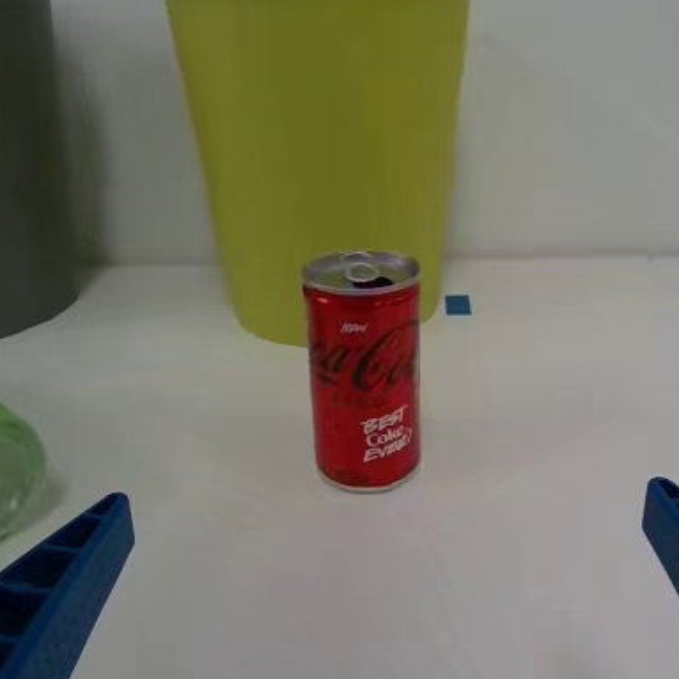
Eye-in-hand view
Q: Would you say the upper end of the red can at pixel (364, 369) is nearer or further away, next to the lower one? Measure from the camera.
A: Nearer.
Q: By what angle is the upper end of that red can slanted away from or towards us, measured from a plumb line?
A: 1° away.
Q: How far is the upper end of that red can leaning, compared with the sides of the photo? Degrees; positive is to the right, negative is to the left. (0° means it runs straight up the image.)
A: -2
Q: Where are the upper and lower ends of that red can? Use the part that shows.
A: (359, 251) and (369, 489)
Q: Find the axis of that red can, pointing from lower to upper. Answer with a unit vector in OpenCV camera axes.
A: x=-0.05, y=-0.91, z=-0.42
